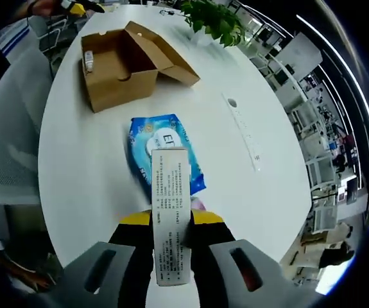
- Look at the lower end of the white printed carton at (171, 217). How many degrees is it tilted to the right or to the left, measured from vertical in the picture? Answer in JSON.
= {"direction": "right", "degrees": 1}
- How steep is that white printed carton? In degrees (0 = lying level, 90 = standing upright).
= 1°.
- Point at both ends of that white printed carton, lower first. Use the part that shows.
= (173, 285) and (170, 146)
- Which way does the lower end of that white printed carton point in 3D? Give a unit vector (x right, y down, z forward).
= [0.05, 0.95, -0.32]
